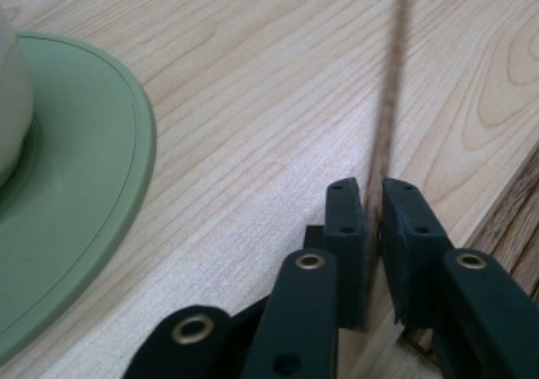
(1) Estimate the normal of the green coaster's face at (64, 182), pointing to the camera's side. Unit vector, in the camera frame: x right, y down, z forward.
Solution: (-0.15, -0.50, -0.85)
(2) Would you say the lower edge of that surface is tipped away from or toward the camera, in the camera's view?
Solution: Toward.
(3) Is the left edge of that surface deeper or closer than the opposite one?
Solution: Deeper.
